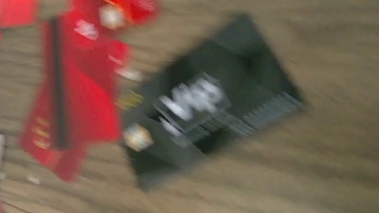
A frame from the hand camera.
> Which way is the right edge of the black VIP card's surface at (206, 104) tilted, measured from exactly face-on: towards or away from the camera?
towards
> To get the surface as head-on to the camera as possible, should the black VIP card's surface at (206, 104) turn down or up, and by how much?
turn it 10 deg down
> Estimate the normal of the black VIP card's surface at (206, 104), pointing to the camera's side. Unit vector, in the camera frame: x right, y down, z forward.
x=-0.38, y=-0.15, z=-0.91
